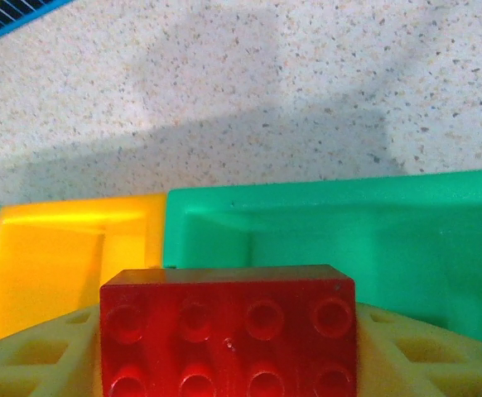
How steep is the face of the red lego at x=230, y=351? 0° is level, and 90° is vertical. 26 degrees
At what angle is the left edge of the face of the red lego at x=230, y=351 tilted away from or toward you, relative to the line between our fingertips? 1 degree toward me
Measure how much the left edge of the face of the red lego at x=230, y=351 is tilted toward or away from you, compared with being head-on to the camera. 1 degree toward me
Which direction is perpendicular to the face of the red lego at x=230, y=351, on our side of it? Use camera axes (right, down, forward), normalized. (0.05, -0.06, -1.00)
